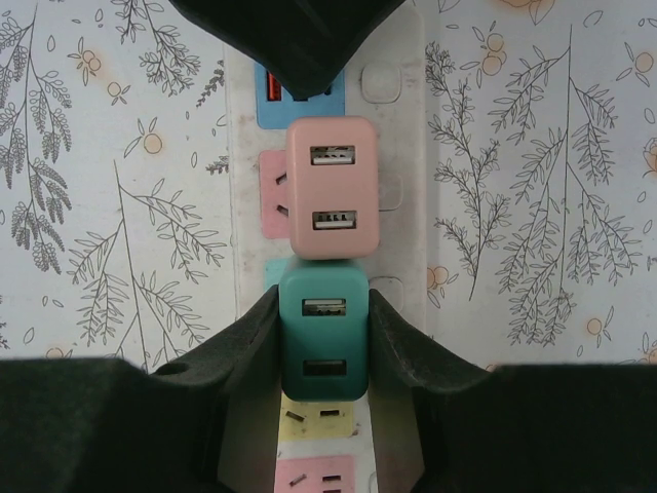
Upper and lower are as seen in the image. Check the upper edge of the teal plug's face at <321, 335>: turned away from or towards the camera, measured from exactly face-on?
towards the camera
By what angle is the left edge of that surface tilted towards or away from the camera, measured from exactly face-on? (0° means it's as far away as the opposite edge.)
away from the camera by 1 degree
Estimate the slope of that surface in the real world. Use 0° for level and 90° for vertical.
5 degrees
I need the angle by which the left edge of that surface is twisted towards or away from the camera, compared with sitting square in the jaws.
towards the camera by 1 degree
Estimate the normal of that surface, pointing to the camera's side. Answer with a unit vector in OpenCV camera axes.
[0.00, 0.09, -1.00]
